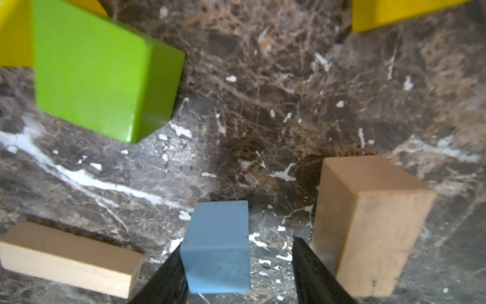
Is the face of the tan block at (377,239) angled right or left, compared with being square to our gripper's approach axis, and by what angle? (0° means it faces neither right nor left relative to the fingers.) left by 1°
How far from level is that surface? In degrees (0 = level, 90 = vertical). 1°
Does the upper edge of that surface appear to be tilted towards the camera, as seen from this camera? yes
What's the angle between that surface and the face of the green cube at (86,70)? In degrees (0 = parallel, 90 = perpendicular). 2°
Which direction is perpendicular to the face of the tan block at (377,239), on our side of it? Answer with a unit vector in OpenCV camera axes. x=-0.02, y=0.39, z=-0.92
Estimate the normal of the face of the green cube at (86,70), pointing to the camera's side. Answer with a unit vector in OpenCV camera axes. x=0.01, y=0.40, z=-0.92
